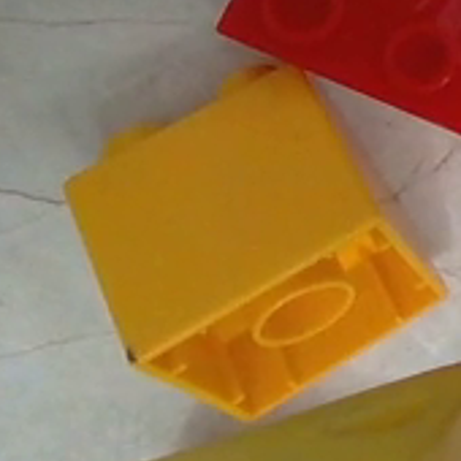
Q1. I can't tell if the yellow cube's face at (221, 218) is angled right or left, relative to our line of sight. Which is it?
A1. left

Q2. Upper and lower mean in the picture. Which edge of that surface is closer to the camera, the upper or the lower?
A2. the lower edge

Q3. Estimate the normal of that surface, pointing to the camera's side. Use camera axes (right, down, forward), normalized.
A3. x=-0.42, y=-0.39, z=-0.82

